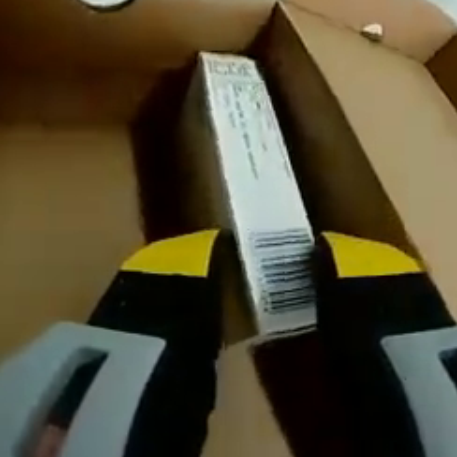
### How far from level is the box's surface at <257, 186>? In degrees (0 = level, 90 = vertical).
5°

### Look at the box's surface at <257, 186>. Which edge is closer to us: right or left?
left

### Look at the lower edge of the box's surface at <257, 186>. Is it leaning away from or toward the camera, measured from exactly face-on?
toward

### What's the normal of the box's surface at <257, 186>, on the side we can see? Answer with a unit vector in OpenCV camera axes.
(0.25, -0.37, -0.89)

